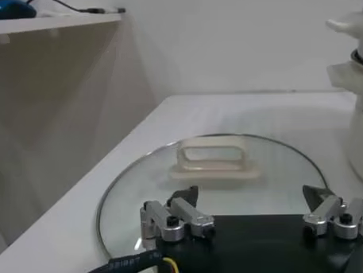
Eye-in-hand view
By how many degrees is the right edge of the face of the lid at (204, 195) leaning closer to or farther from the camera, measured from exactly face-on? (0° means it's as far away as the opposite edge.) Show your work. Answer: Normal (right, down, forward): (-0.15, -0.88, -0.45)
Result: 11 degrees closer to the camera.
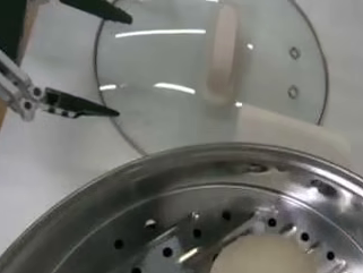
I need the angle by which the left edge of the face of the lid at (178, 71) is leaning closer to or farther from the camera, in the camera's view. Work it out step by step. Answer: Normal (right, down, forward): (0.02, -0.37, -0.93)
Result: 2 degrees closer to the camera.
